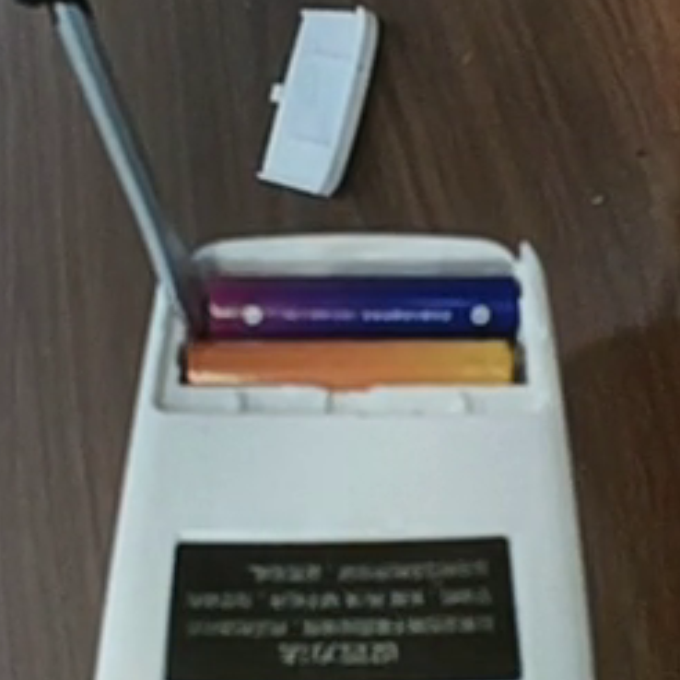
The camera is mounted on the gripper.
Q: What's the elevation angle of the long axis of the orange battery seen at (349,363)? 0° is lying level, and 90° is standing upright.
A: 46°
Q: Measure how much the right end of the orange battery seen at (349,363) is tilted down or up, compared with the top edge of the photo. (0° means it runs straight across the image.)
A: 0°
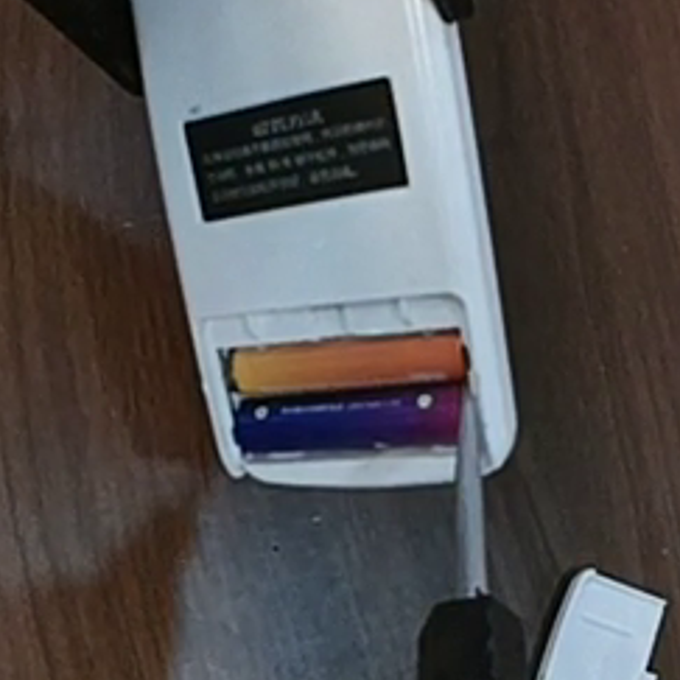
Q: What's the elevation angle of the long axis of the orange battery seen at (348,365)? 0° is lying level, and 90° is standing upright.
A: 41°
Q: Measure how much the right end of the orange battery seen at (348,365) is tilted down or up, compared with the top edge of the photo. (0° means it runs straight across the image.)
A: 5° up
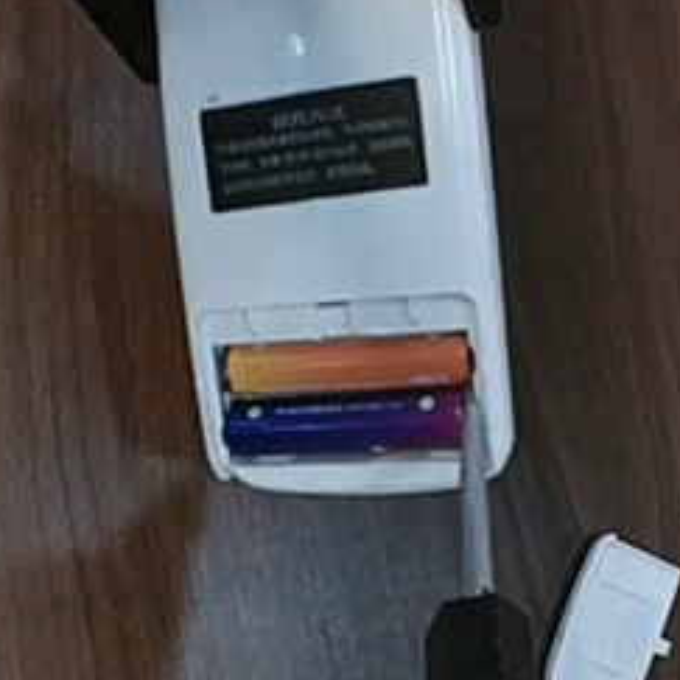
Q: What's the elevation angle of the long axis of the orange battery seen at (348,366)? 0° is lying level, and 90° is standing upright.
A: 34°
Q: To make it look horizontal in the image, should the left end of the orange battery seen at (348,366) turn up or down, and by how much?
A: turn it 4° up
